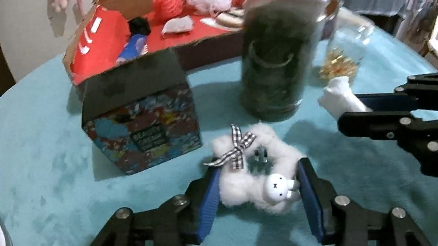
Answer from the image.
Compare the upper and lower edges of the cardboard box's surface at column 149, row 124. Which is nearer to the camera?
upper
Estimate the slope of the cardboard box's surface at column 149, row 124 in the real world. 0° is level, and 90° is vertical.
88 degrees
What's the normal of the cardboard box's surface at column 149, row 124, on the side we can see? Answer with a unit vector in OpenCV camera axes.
[0.40, 0.71, -0.58]
